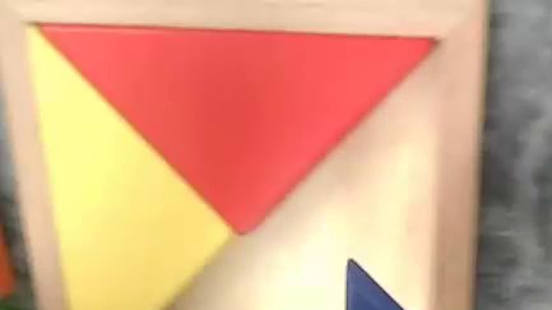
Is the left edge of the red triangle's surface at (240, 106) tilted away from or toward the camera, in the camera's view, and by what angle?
away by 23°
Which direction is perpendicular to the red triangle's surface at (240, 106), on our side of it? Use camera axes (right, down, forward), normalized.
[-0.34, 0.03, -0.94]
